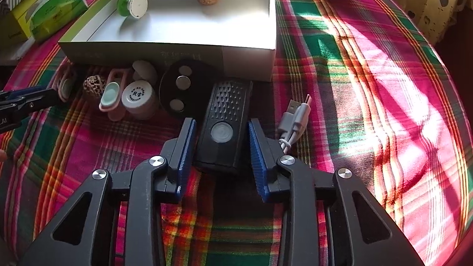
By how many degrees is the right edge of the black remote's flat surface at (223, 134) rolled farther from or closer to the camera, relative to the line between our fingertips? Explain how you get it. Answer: Normal (right, down, forward): x=-0.03, y=-0.35, z=-0.94
Line between the fingertips: x=1.00, y=-0.01, z=0.09
Result: 6 degrees closer
